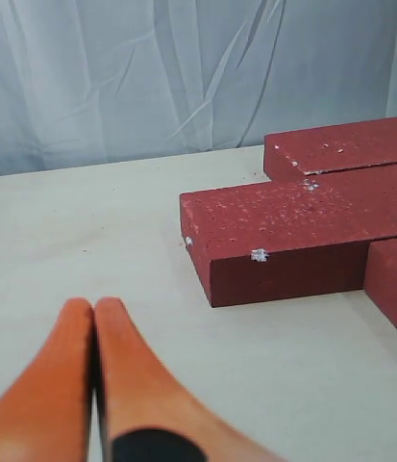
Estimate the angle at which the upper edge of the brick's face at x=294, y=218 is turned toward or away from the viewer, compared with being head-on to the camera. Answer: away by 60 deg
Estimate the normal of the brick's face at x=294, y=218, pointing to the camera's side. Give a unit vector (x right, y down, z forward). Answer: [-0.02, -0.85, -0.52]
